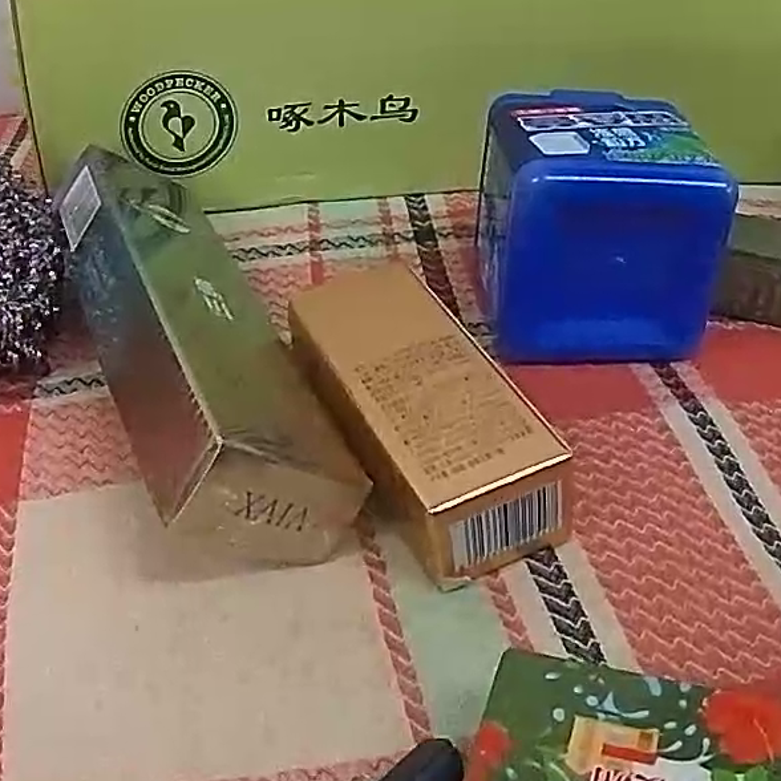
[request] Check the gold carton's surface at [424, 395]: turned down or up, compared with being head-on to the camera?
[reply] up
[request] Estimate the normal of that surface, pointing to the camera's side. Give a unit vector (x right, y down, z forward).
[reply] x=-0.07, y=-0.76, z=-0.64
